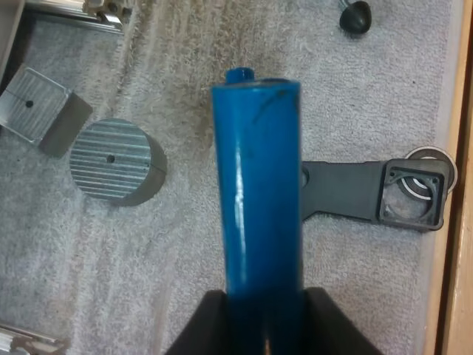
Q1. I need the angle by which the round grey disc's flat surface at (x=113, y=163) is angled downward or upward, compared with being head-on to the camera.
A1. Upward by 11°

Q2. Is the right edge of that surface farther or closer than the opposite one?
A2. Closer

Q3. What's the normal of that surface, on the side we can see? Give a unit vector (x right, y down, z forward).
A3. x=-0.14, y=-0.15, z=-0.98

